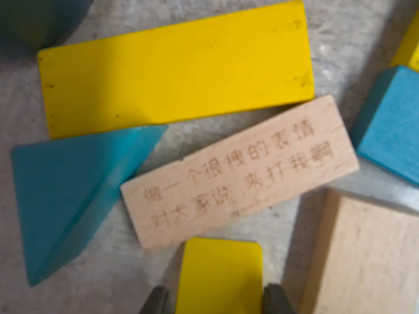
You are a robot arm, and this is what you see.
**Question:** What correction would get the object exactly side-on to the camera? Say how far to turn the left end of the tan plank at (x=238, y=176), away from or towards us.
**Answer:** turn it towards us by 5°

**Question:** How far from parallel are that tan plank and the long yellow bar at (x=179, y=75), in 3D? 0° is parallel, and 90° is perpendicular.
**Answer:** 13°

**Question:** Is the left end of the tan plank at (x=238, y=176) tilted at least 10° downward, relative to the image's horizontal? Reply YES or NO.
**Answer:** YES

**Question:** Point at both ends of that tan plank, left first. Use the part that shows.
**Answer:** (x=131, y=222) and (x=347, y=130)

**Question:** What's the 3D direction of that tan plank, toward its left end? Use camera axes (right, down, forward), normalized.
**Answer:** (-0.92, 0.37, 0.15)

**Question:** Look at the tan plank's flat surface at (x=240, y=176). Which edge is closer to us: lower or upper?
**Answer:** the upper edge

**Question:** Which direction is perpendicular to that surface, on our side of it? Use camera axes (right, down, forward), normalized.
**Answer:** (-0.12, 0.10, -0.99)

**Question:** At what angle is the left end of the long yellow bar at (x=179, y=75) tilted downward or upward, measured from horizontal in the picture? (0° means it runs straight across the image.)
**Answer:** downward by 12°

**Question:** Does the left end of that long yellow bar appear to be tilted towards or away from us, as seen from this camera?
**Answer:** away from us

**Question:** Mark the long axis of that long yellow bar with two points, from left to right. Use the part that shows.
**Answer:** (x=41, y=104) and (x=309, y=48)

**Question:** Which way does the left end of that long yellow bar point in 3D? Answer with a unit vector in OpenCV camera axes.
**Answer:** (-0.98, 0.16, 0.13)

